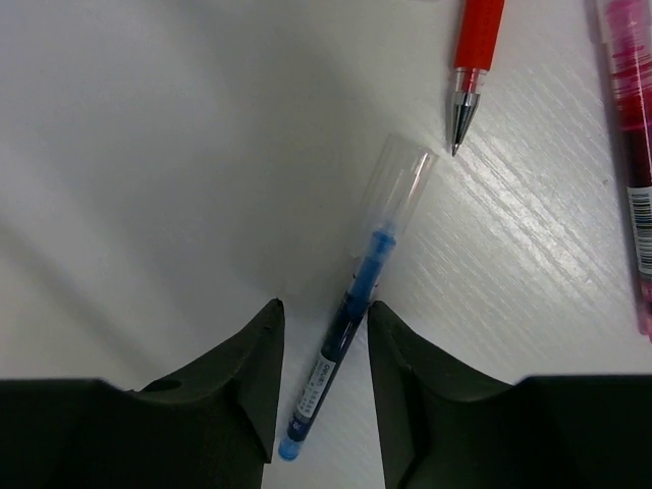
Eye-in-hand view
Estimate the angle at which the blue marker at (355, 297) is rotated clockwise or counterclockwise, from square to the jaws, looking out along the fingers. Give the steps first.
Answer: Ends: upper (418, 143); lower (288, 461)
Axis, lower to upper (right, down, forward): x=0.33, y=-0.90, z=-0.28
Fingers: x=0.00, y=-0.75, z=0.67
Result: Clockwise by 23 degrees.
